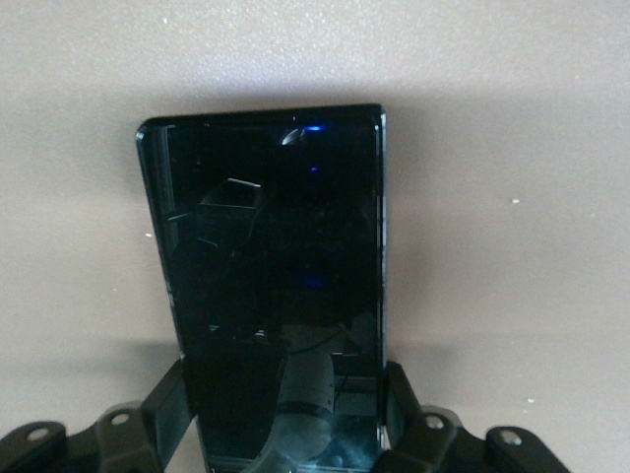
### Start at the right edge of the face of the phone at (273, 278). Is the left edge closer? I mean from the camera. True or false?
false

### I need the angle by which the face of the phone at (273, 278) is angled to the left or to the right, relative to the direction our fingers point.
5 deg left

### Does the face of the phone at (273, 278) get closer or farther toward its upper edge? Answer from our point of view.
closer

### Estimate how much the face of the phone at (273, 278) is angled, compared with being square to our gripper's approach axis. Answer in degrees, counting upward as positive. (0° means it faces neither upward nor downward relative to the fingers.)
-14

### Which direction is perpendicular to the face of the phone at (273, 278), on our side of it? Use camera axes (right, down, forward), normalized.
[-0.09, 0.34, -0.94]

